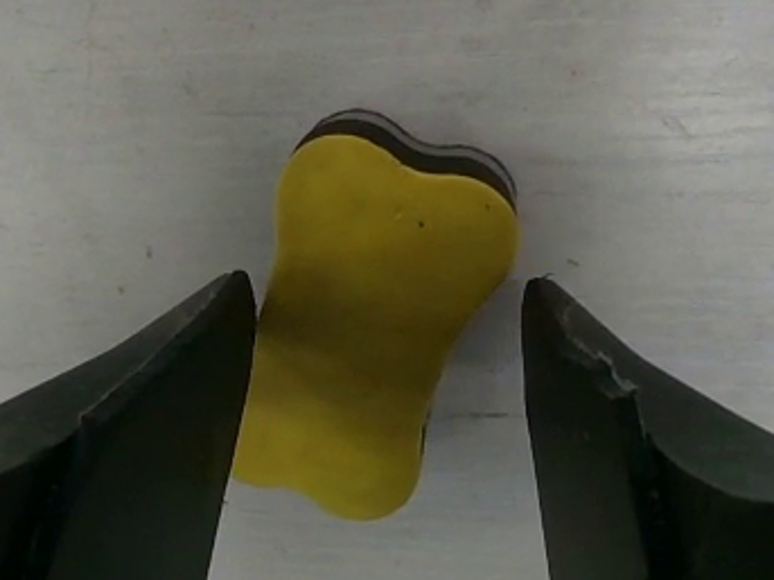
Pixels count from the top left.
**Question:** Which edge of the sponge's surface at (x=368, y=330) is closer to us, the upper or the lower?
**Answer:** Upper

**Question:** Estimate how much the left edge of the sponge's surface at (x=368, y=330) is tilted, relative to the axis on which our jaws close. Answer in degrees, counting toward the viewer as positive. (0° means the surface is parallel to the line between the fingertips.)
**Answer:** -10

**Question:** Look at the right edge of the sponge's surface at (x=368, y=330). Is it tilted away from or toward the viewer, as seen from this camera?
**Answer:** Toward

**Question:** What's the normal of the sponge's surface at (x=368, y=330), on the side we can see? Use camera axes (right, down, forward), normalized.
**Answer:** [-0.21, 0.42, -0.88]

